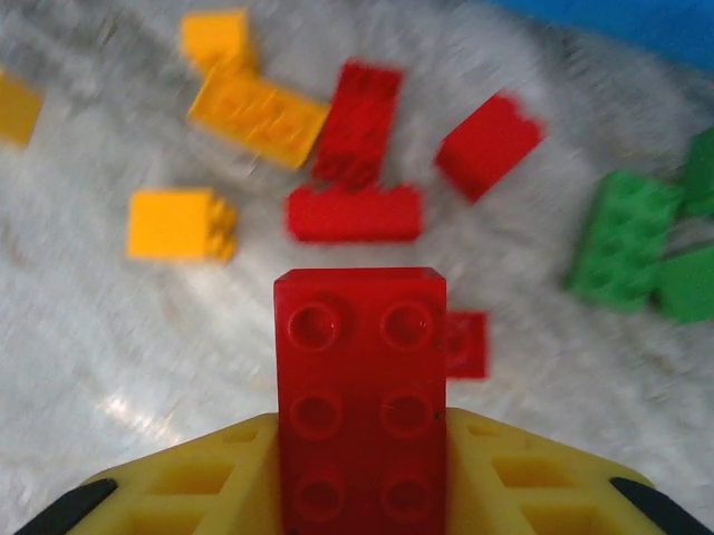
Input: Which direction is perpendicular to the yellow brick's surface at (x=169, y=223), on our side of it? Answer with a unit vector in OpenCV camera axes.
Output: [-0.05, -0.12, -0.99]
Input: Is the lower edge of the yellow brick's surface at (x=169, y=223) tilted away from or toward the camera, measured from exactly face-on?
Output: Toward.
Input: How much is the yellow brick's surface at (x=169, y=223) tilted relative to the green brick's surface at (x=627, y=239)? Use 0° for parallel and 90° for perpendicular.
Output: 3 deg.
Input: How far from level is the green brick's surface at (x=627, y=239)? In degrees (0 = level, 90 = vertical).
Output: 4 deg.
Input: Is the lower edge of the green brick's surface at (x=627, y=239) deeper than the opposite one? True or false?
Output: False.
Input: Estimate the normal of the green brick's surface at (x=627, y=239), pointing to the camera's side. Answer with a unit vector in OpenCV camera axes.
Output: [-0.10, -0.12, -0.99]
